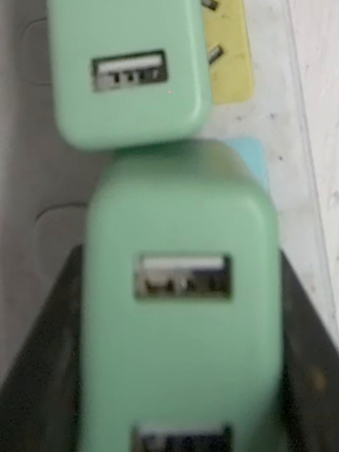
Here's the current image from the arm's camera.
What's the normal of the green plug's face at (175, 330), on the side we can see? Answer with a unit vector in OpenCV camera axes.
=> [-0.04, 0.25, -0.97]
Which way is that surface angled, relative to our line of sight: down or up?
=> Down.
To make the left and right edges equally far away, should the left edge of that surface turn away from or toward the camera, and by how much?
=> Turn it toward the camera by 2°.
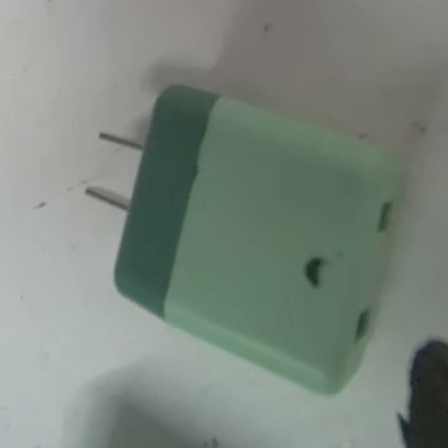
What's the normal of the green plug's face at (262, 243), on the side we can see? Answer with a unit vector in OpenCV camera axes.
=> [-0.34, 0.08, -0.94]
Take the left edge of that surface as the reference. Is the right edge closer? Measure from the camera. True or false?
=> True.
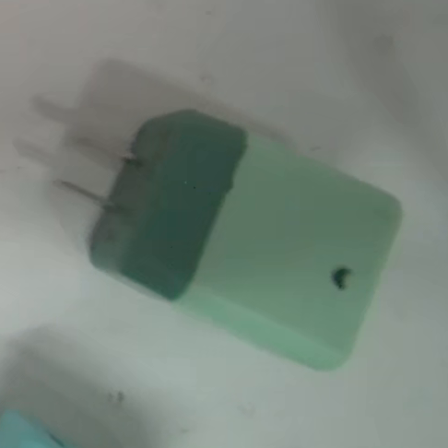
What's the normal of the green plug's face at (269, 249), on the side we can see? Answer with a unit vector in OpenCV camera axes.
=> [0.46, 0.01, -0.89]
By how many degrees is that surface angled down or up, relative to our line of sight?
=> Down by 2°.
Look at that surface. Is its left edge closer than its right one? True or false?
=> True.
